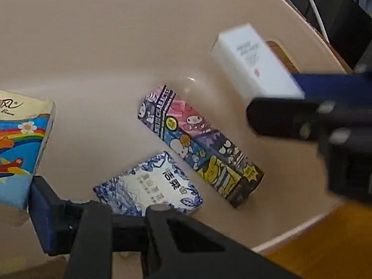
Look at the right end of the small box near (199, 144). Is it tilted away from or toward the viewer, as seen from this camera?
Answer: toward the viewer
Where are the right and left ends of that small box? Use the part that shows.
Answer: (251, 193) and (145, 97)
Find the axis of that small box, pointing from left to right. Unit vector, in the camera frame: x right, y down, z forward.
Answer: x=0.75, y=0.63, z=-0.21
